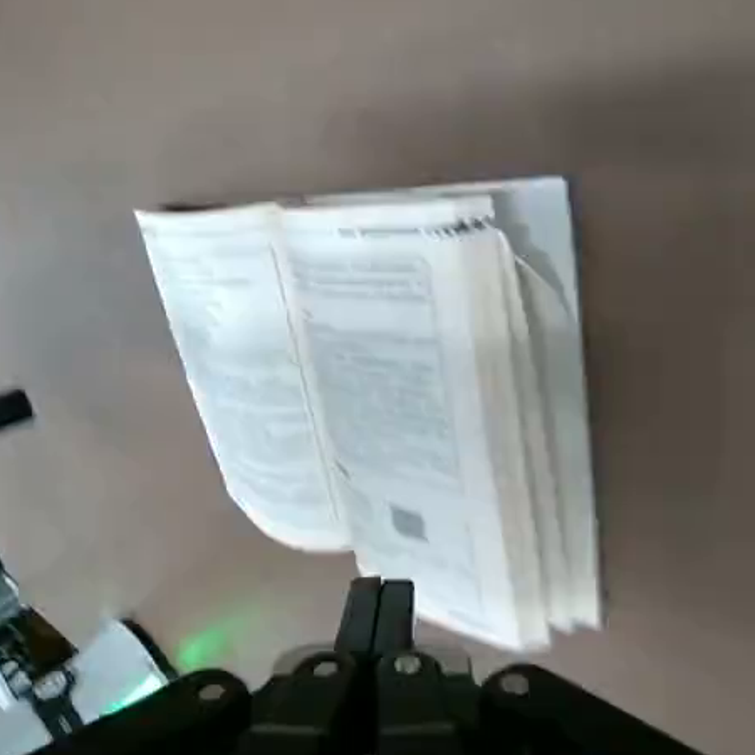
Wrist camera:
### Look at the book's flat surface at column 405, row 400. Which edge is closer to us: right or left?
The right edge

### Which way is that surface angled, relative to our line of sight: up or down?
Down

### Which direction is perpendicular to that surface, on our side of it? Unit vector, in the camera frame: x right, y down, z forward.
(-0.72, 0.37, -0.59)

